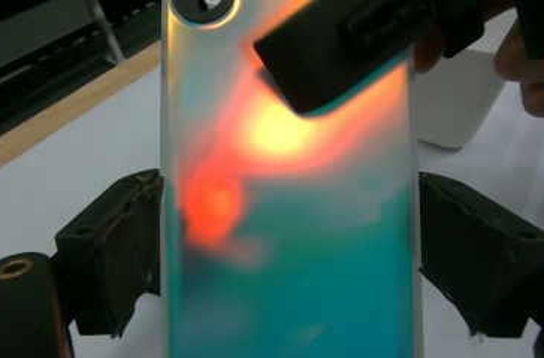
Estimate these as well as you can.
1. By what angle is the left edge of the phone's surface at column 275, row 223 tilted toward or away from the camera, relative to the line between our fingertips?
away by 3 deg
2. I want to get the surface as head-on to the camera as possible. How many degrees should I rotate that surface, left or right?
0 deg
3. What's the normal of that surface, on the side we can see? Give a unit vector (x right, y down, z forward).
[-0.01, -0.04, -1.00]
